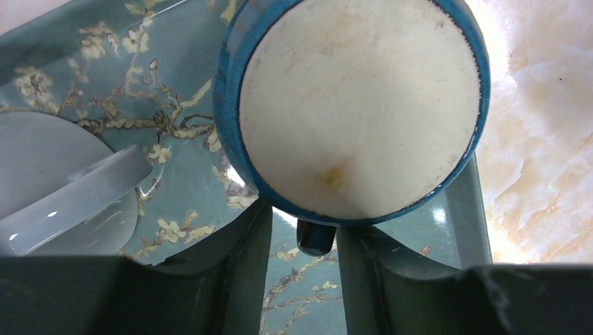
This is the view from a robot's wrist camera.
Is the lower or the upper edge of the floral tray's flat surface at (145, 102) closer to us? The upper edge.
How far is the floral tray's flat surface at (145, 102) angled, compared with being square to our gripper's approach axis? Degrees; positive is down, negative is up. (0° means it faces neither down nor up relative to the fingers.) -27
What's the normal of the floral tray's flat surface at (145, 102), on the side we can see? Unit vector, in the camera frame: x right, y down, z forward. x=0.00, y=0.39, z=-0.92
